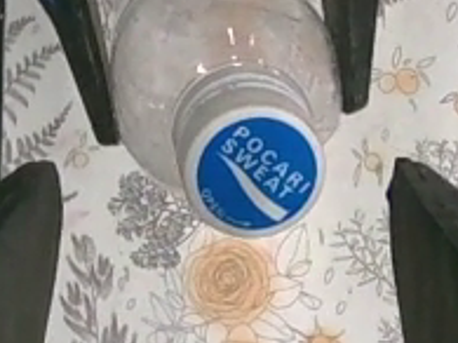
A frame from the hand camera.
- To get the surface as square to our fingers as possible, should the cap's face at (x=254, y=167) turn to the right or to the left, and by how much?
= Turn it 8 degrees left.
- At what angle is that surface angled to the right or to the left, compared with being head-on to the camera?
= 8 degrees right.
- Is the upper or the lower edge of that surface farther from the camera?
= Lower.
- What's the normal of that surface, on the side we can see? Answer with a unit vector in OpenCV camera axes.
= (0.10, 0.38, -0.92)
